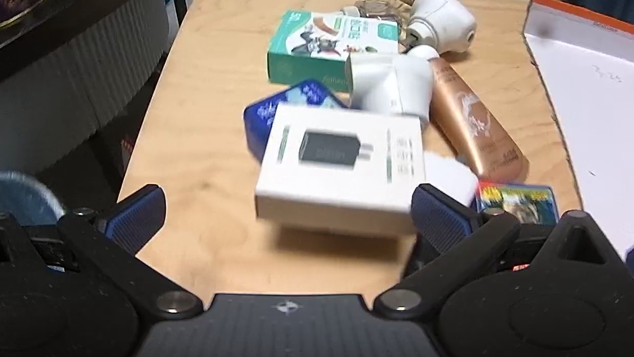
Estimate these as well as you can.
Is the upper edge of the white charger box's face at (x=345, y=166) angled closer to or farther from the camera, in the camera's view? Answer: farther
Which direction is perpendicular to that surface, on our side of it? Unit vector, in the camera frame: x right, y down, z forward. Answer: [0.05, -0.55, -0.84]
